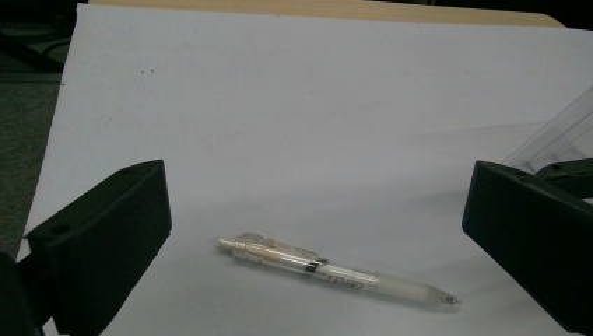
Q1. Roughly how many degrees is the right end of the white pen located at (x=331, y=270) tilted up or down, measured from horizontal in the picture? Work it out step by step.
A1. Ends: right (x=460, y=305); left (x=219, y=238)
Result: 16° down

